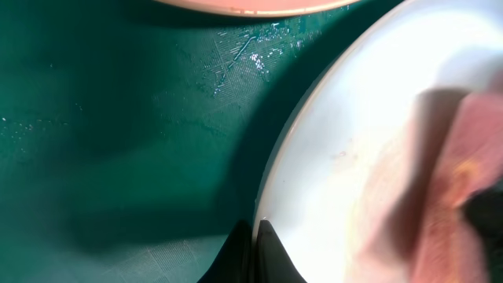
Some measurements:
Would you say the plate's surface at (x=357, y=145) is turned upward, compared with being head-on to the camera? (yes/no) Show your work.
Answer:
Normal (right, down, forward): (0.30, 0.26, -0.92)
Result: no
